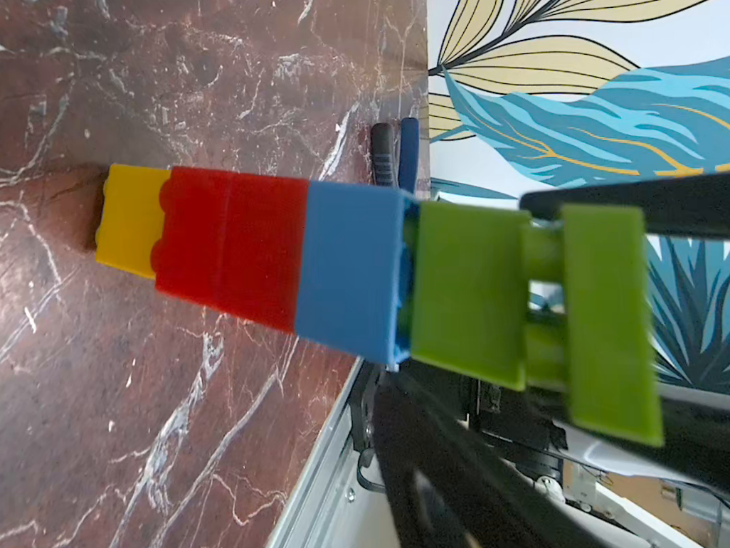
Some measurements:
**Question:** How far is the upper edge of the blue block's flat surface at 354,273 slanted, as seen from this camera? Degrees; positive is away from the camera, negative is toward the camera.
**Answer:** 0

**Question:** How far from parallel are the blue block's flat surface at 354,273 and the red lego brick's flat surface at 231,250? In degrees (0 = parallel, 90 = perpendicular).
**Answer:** 5 degrees.

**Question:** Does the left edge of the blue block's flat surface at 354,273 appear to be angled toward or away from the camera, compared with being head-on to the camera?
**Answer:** Away from the camera.

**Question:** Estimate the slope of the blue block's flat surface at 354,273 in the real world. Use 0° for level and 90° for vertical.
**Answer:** 90 degrees.

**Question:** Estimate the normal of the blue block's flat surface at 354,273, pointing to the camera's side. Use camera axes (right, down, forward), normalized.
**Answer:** x=-0.25, y=0.00, z=-0.97

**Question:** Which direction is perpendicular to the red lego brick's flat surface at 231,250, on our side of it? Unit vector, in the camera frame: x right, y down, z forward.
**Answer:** x=-0.33, y=-0.02, z=-0.94

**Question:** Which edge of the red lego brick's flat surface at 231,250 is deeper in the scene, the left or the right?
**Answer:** The left edge.

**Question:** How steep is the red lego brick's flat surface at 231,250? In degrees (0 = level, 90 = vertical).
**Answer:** 85 degrees.

